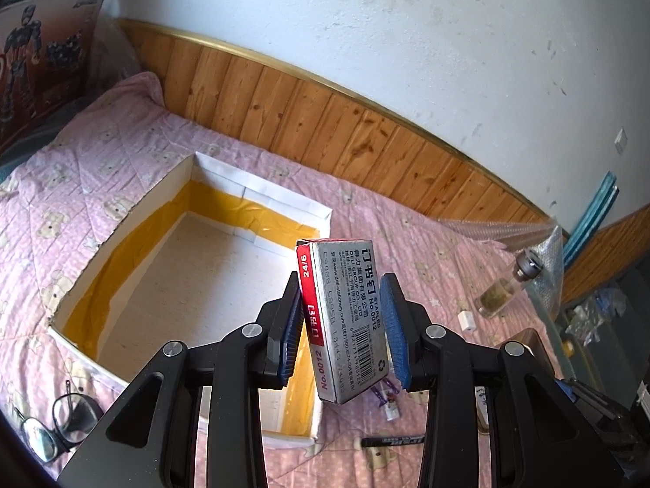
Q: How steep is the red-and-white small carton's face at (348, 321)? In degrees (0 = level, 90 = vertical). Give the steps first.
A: Normal (right, down, forward): (0.61, -0.15, -0.78)
Up: (0.40, -0.66, -0.63)
Result: 34 degrees
